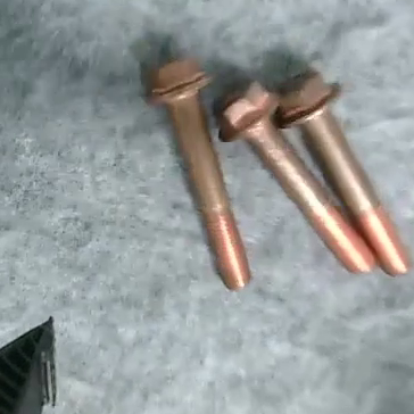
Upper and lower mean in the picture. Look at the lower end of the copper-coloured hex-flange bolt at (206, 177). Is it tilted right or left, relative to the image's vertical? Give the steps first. Ends: lower (239, 288); upper (173, 62)
Result: Right
